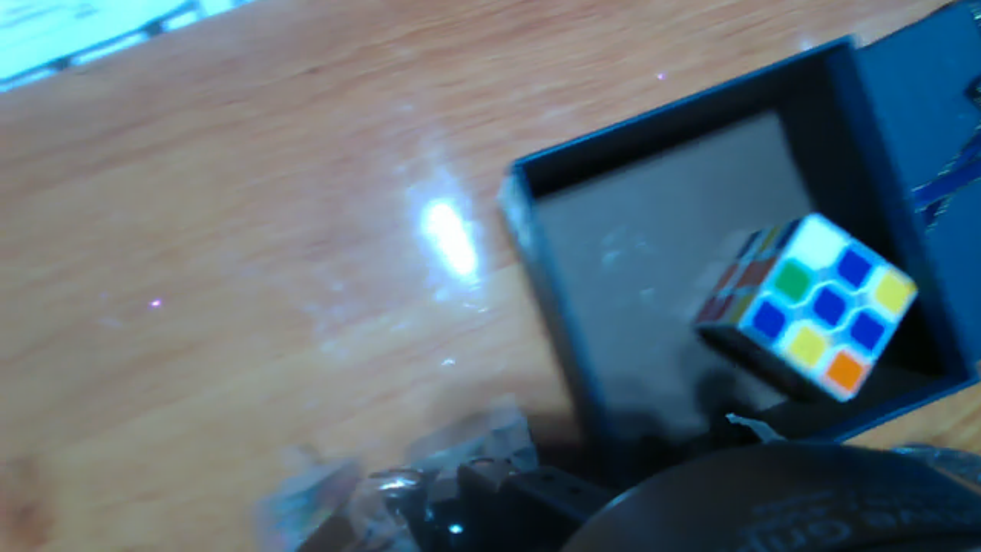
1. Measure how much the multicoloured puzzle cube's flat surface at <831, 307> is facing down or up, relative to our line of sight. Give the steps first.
Normal (right, down, forward): (0.04, -0.07, -1.00)
Result: Up by 2°.
